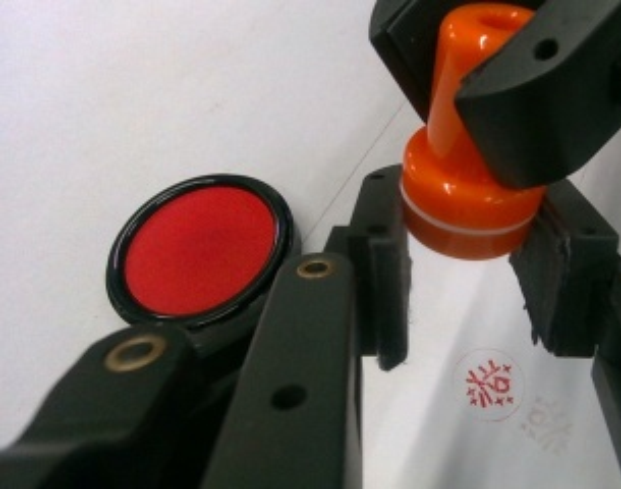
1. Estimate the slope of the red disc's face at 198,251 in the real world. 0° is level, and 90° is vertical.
0°
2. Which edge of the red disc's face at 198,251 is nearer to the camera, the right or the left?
The right edge
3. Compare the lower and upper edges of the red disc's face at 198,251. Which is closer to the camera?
The lower edge
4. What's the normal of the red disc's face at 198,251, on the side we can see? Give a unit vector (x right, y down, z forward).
x=-0.26, y=-0.52, z=-0.81
